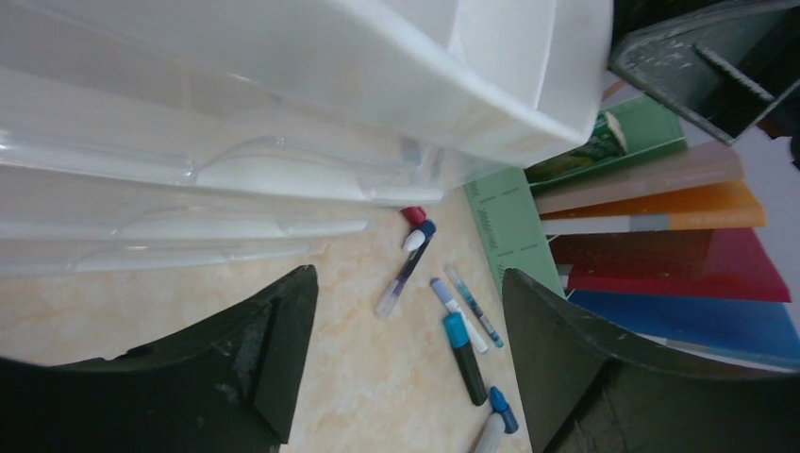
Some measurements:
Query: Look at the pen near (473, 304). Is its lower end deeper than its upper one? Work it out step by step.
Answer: Ends: lower (501, 346); upper (446, 265)
Axis, upper to lower (right, down, forward): (0.54, 0.78, 0.30)
Result: Yep
